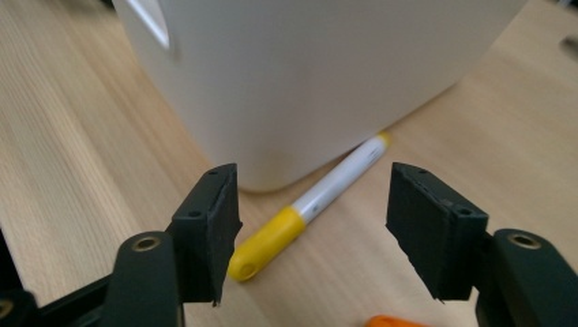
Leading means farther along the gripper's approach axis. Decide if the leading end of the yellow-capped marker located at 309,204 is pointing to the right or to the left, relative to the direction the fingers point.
Right

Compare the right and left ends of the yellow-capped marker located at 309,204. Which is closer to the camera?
Left

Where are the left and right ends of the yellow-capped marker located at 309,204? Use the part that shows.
230,277 and 386,134

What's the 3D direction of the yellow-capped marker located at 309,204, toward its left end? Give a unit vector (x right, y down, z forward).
[-0.71, 0.56, -0.43]

